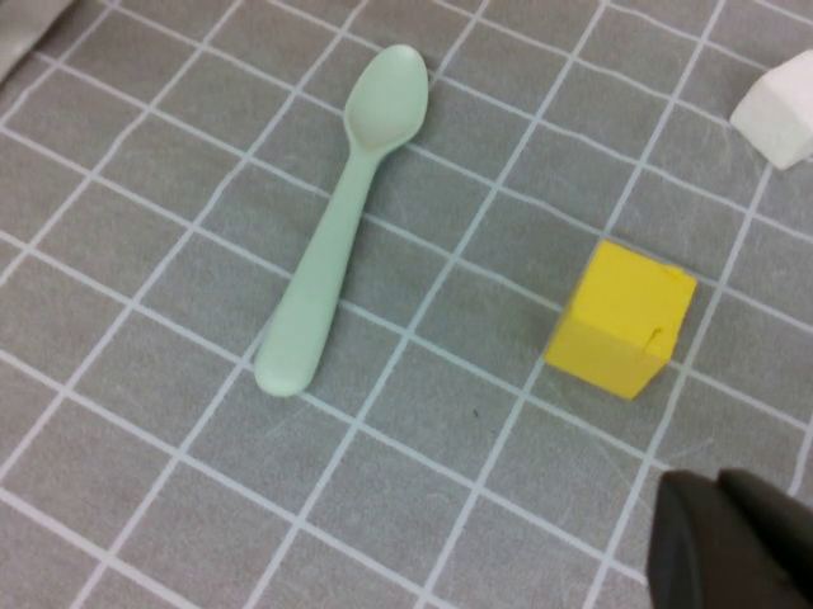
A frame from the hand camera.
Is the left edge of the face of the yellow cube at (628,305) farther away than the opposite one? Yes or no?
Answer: no
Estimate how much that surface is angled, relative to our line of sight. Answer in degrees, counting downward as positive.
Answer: -28
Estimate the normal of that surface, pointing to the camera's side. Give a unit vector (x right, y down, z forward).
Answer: x=0.08, y=-0.44, z=-0.89
